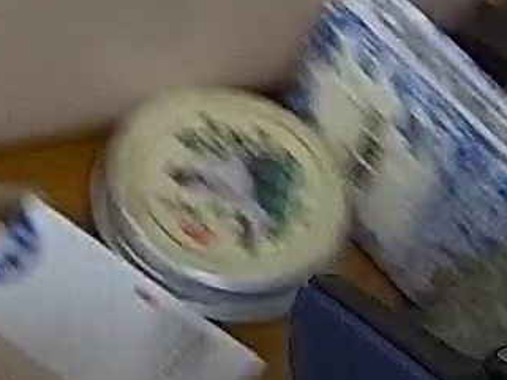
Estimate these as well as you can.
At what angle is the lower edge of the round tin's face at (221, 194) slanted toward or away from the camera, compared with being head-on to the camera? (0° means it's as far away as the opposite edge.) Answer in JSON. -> {"direction": "toward", "degrees": 36}
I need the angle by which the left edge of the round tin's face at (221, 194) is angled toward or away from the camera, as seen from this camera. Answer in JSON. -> {"direction": "toward", "degrees": 17}
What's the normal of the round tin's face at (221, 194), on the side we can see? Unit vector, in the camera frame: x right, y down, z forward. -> (0.26, -0.58, -0.77)
